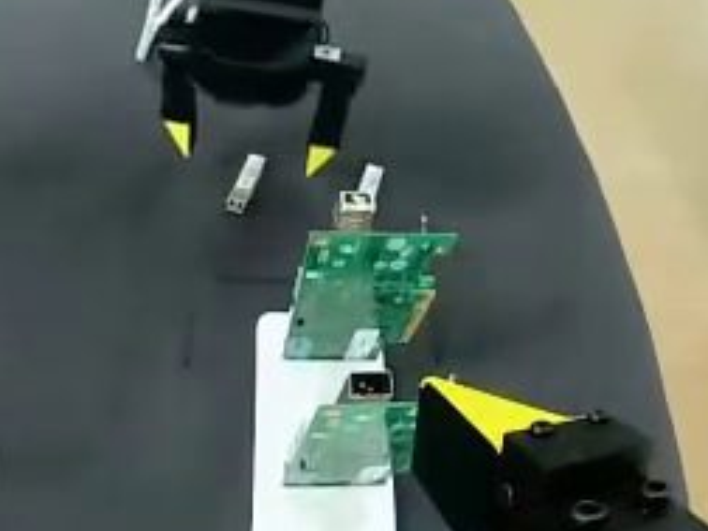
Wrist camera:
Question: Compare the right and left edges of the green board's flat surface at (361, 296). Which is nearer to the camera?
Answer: Left.

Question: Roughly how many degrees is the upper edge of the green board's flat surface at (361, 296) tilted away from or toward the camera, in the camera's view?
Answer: 58° toward.

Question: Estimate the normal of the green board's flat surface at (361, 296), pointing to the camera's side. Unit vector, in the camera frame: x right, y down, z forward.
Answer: x=0.10, y=0.82, z=-0.57

